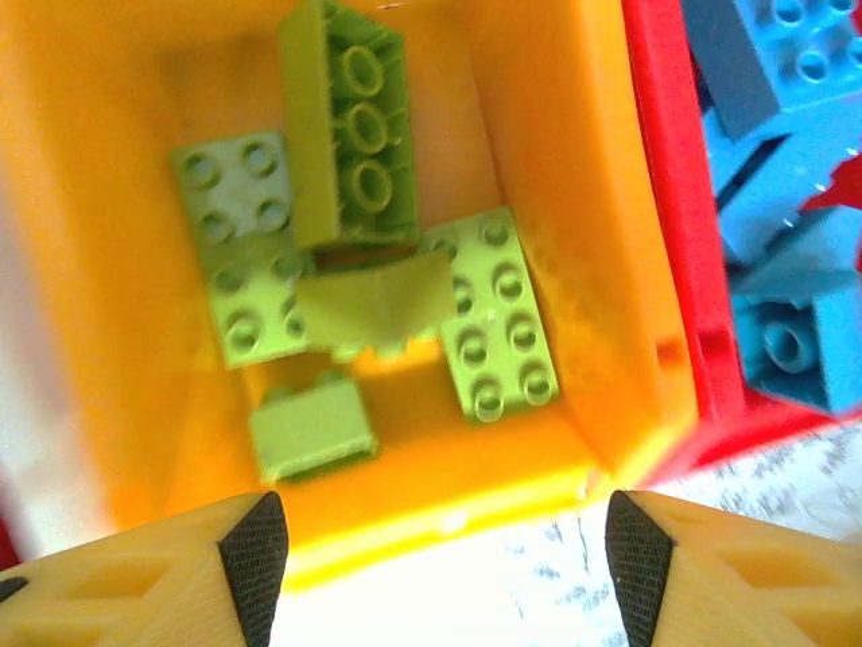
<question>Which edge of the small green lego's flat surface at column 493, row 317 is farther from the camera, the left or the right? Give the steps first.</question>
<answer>Normal (right, down, forward): x=0.11, y=0.10, z=-0.99
Result: The right edge.</answer>
